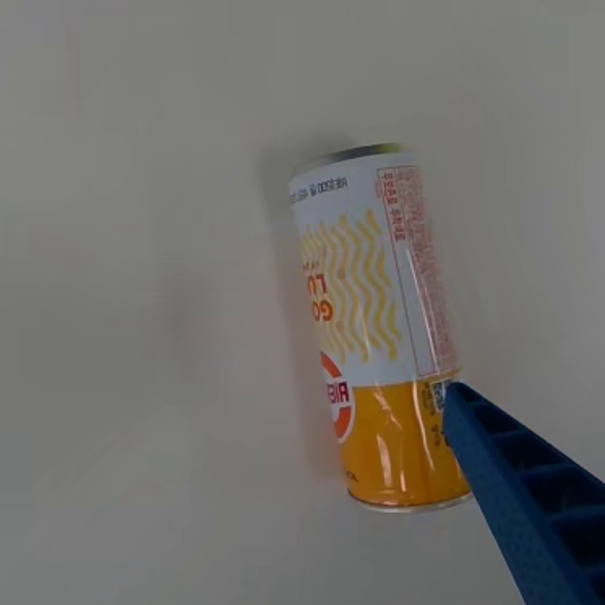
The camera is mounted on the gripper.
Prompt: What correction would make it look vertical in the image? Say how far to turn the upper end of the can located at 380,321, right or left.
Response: Turn it 8 degrees right

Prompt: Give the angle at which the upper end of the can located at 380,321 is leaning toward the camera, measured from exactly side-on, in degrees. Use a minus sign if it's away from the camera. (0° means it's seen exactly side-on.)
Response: 5

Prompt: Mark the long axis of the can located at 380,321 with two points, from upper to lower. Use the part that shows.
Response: 357,148 and 405,509

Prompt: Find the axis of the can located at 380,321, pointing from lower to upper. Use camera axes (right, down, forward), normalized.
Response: x=-0.12, y=-0.99, z=-0.04

